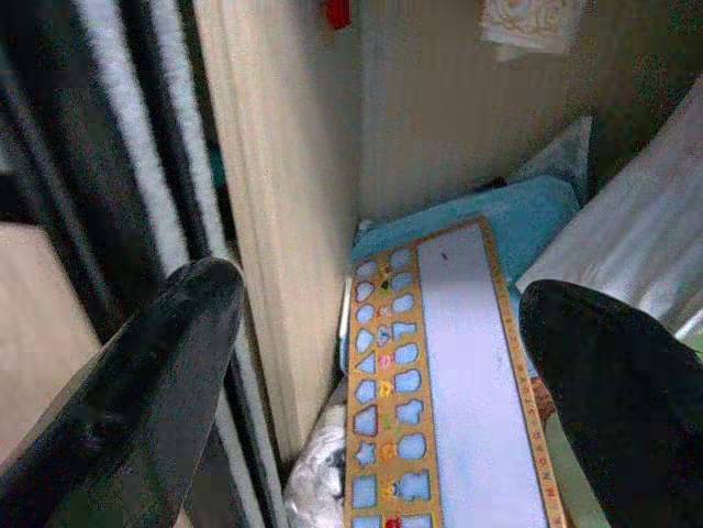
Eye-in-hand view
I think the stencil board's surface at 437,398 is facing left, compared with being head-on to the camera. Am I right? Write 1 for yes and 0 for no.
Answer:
1
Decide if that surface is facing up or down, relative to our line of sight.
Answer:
Up.
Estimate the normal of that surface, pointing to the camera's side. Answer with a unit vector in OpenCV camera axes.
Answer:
(-0.44, -0.53, -0.72)
